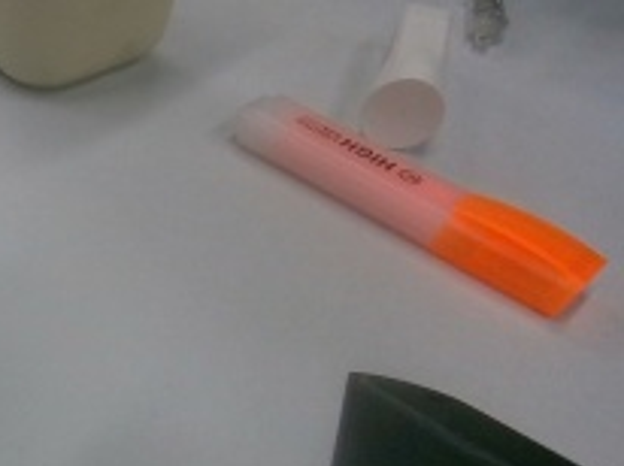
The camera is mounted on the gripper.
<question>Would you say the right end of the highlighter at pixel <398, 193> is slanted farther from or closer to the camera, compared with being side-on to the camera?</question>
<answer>closer</answer>
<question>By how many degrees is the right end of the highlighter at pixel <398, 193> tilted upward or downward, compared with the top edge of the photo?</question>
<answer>28 degrees down</answer>
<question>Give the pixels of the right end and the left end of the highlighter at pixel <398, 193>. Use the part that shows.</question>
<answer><583, 291> and <243, 110></answer>
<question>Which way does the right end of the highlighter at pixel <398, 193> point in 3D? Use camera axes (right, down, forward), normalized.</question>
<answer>x=0.80, y=0.55, z=-0.25</answer>
